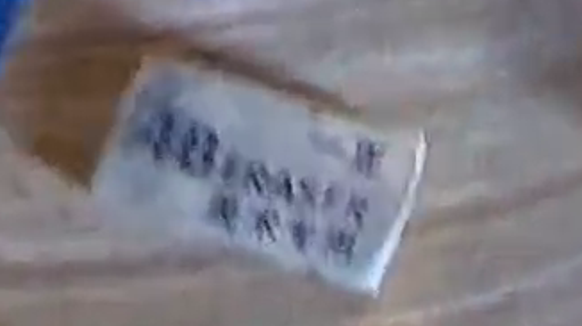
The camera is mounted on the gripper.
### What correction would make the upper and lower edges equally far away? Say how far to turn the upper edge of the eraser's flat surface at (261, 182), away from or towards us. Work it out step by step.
Normal (right, down, forward): x=0.01, y=-0.06, z=-1.00
Result: Turn it 2 degrees towards us

